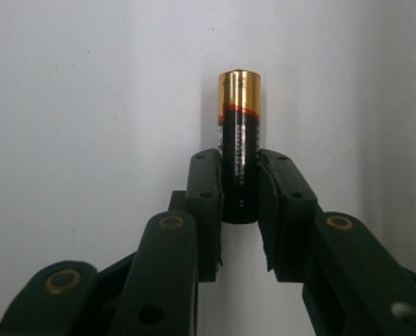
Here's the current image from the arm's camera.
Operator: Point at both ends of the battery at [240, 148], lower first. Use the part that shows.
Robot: [239, 223] and [241, 70]
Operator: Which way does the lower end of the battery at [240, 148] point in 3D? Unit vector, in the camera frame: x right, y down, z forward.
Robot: x=-0.01, y=1.00, z=0.05
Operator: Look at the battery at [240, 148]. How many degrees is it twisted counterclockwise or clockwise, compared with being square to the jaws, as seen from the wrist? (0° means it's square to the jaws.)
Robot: 0°.
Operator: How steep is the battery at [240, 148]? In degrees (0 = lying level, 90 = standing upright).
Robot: 1°.
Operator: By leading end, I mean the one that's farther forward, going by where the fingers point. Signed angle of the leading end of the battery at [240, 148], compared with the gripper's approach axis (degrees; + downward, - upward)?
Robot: -75
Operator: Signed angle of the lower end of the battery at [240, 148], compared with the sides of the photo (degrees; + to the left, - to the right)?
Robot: 1
